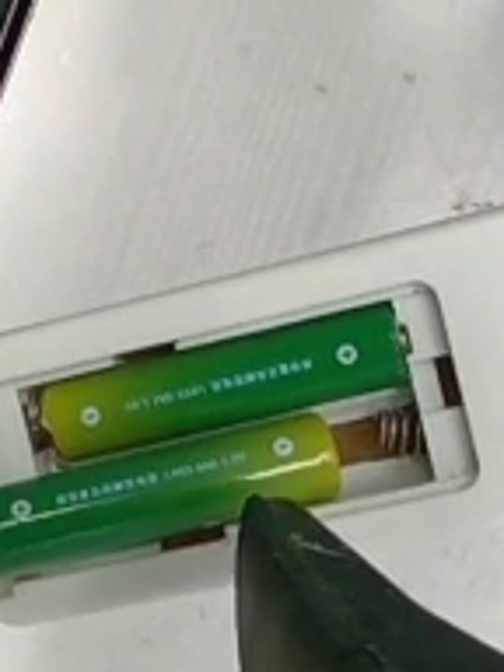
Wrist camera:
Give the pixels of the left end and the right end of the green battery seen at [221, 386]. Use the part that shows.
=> [41, 428] and [405, 343]
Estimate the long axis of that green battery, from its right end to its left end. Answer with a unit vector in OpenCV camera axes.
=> (-0.96, 0.23, 0.15)
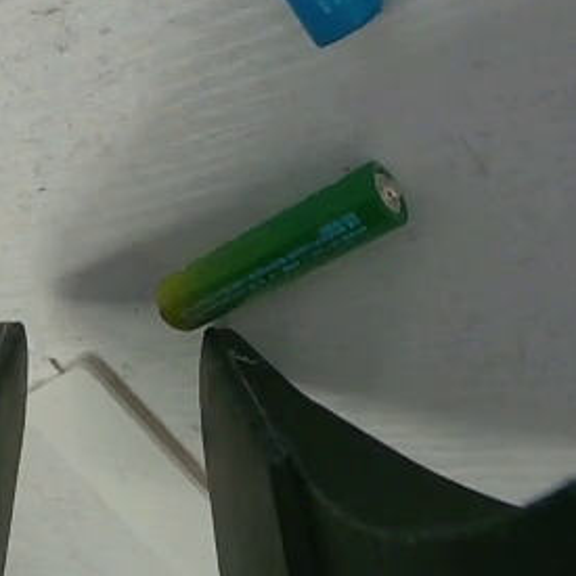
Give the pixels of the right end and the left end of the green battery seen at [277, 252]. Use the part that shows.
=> [397, 184] and [162, 317]
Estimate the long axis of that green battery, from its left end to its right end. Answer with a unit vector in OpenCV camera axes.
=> (0.76, -0.41, -0.51)
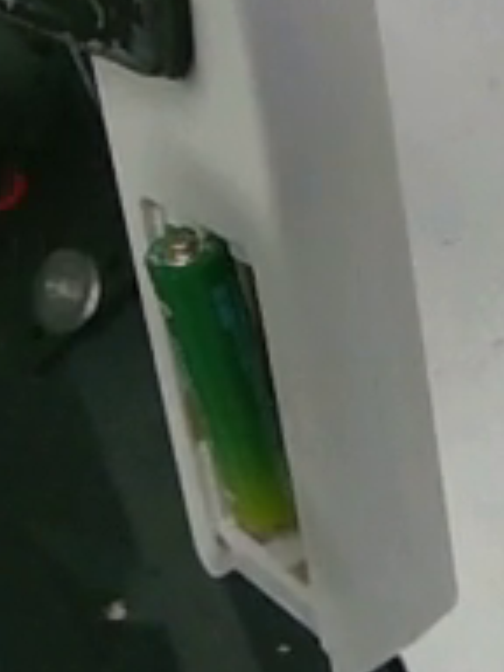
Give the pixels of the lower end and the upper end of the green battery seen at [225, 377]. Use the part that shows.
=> [272, 537] and [182, 225]
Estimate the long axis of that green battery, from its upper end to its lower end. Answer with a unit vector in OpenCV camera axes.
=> (0.23, 0.80, 0.55)
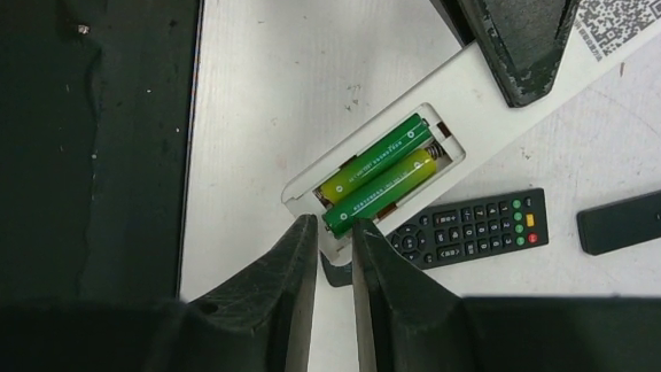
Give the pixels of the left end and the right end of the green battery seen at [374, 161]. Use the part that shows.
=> [322, 197] and [427, 124]
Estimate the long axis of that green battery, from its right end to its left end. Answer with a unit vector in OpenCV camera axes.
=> (-0.80, 0.57, 0.17)
